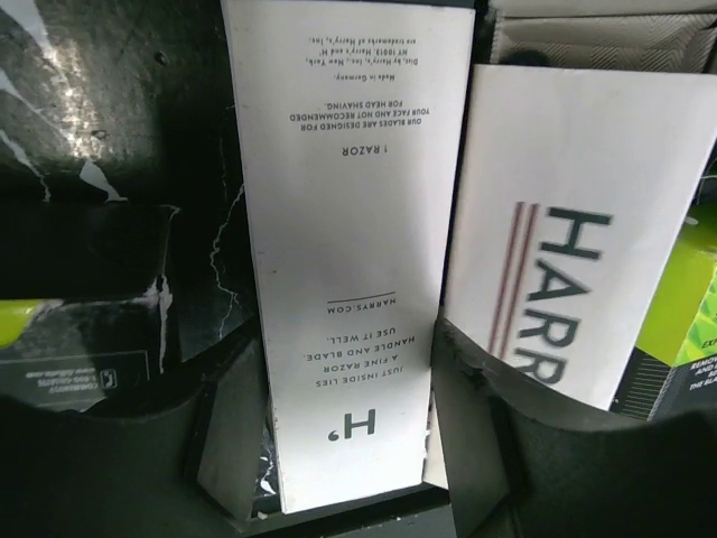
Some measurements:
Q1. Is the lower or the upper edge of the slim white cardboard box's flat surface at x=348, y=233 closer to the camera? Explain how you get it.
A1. Normal (right, down, forward): (0.28, 0.44, -0.86)
Result: the upper edge

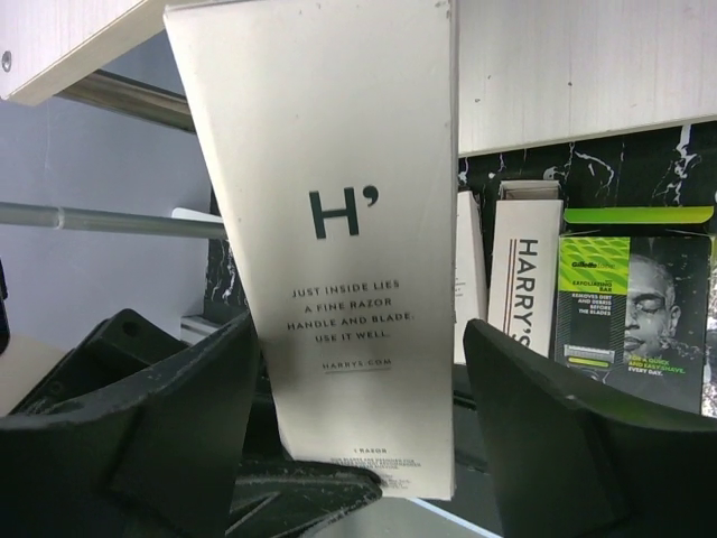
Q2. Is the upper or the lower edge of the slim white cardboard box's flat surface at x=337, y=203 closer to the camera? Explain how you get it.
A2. Normal (right, down, forward): (-0.05, 0.48, -0.88)
Result: the upper edge

